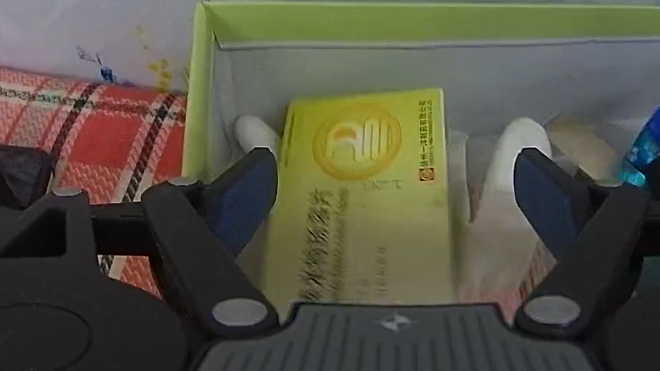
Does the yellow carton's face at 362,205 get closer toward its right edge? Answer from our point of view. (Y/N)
Y
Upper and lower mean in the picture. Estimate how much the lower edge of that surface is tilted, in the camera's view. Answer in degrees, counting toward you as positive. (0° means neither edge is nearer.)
27
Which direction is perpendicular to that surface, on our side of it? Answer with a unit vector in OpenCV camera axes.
(-0.20, -0.48, -0.85)
